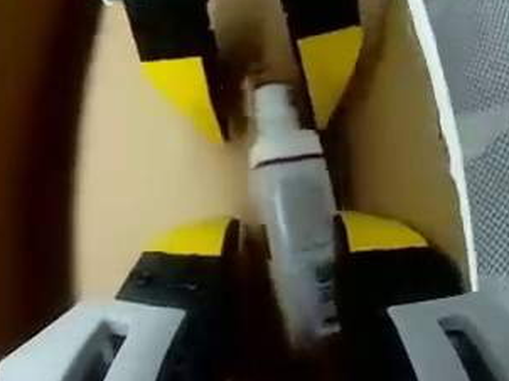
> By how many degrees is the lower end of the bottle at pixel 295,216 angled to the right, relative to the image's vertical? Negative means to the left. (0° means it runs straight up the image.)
9
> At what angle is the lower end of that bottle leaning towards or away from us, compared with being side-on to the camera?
towards us by 13°
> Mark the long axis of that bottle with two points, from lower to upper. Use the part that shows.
316,346 and 275,83
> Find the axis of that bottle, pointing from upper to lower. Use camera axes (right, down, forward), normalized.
[0.10, 0.95, -0.28]
